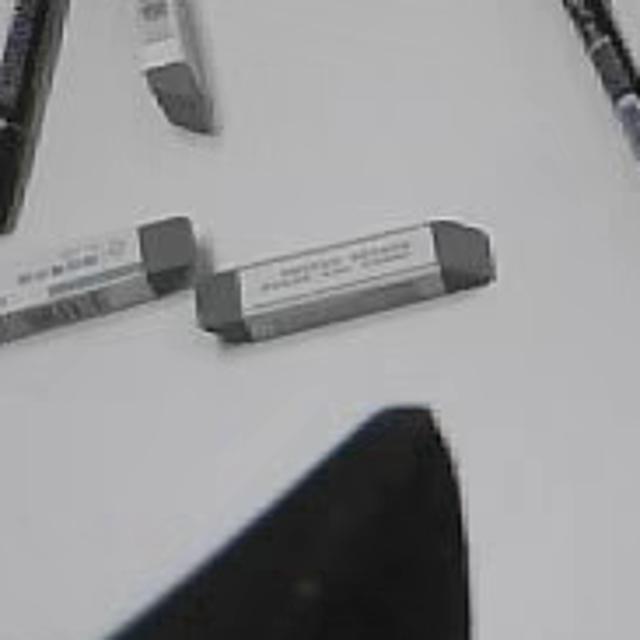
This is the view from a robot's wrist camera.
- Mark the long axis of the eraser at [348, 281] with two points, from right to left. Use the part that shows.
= [490, 246] and [198, 319]
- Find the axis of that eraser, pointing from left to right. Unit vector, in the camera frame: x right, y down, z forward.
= (0.96, -0.24, -0.14)
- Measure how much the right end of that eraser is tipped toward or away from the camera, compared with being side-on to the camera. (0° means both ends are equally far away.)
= 7 deg toward.
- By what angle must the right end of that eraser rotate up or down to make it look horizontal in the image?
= Turn it 14 deg down.
